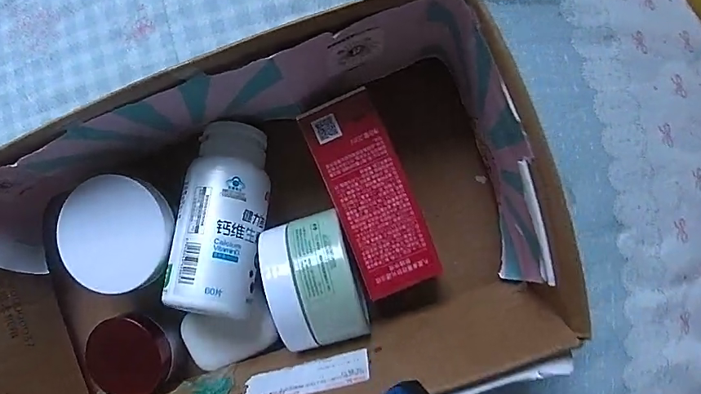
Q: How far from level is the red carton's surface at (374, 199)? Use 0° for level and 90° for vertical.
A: 1 degree
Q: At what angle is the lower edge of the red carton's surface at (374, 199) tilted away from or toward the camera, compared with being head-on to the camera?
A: toward the camera by 1 degree
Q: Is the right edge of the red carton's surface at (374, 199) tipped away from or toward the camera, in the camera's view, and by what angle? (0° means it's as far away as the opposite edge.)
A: 0 degrees
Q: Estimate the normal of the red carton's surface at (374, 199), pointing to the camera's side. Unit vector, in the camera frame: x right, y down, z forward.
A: [-0.05, -0.03, -1.00]
